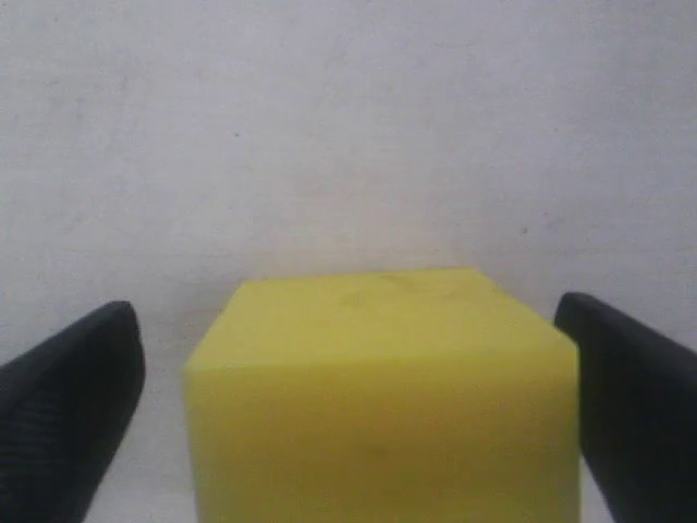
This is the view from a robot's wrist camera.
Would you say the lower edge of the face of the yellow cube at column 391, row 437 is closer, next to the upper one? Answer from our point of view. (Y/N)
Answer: N
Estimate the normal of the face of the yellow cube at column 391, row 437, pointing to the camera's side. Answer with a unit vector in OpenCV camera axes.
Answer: (0.04, 0.12, -0.99)
